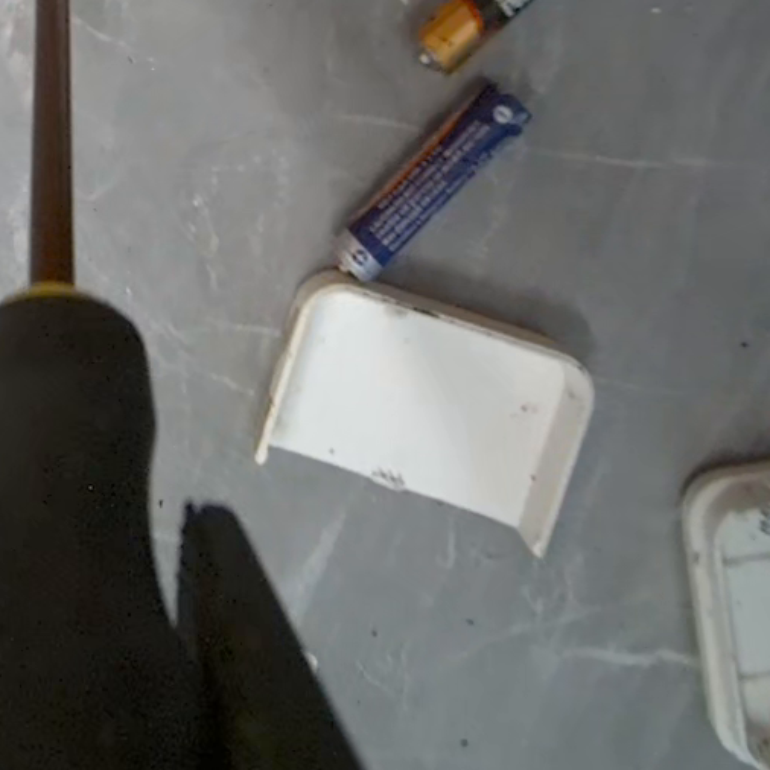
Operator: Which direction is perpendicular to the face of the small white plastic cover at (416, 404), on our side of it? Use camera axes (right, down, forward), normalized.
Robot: (0.22, 0.43, -0.88)
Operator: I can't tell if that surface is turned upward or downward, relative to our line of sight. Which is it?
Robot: Down
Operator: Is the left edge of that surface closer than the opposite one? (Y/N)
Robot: Y
